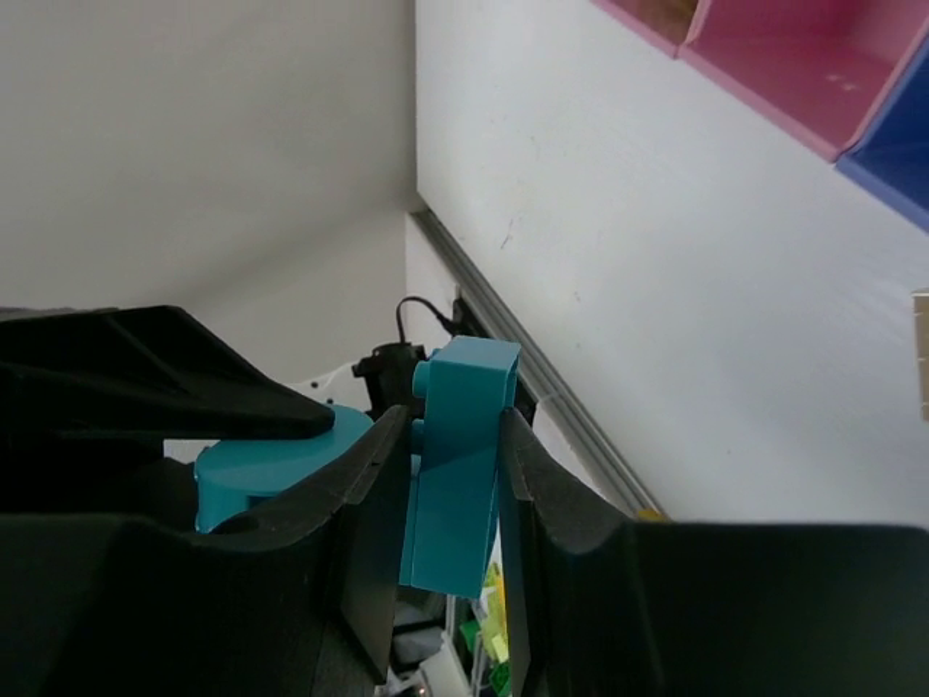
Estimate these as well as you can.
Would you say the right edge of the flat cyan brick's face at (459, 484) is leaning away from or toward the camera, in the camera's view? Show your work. Normal (right, down, forward): [-0.17, 0.23, -0.96]
Result: Toward.
